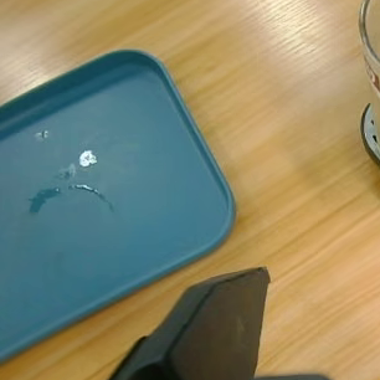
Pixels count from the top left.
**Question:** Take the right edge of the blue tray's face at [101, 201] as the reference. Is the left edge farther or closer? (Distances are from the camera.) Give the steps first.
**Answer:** Normal (right, down, forward): x=-0.42, y=-0.40, z=-0.82
Result: farther

